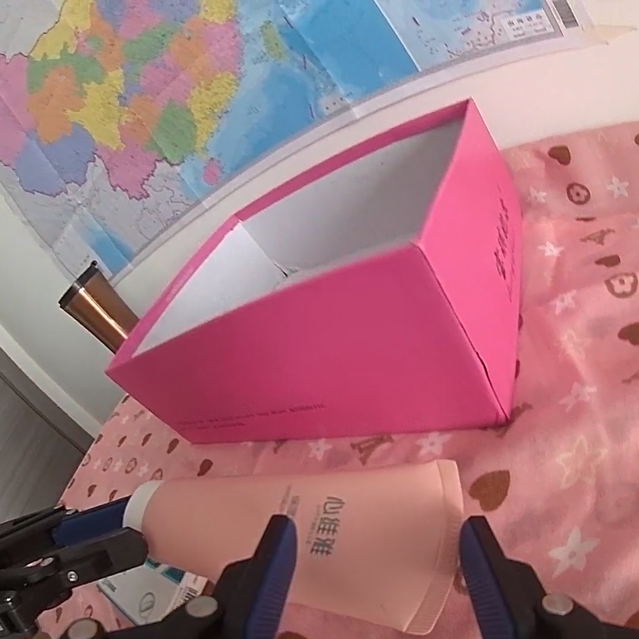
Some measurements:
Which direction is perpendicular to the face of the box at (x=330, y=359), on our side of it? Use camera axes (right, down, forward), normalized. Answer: (-0.35, 0.68, -0.65)
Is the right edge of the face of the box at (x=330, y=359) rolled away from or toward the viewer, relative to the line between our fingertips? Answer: toward the viewer
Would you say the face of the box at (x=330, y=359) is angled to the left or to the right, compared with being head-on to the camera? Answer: to the left
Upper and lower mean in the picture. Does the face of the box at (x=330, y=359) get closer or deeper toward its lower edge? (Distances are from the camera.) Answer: deeper
